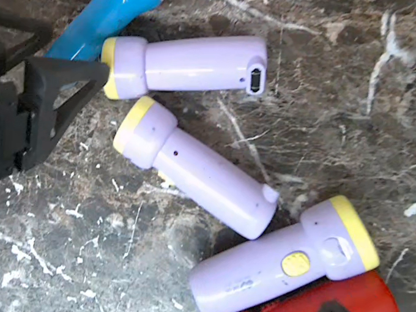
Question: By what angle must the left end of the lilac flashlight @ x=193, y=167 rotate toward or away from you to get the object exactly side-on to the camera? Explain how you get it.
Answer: Ends: left x=125, y=117; right x=268, y=223
Axis, right to left (right, down, forward): [-0.82, -0.56, -0.08]
Result: Turn it 4 degrees away from me

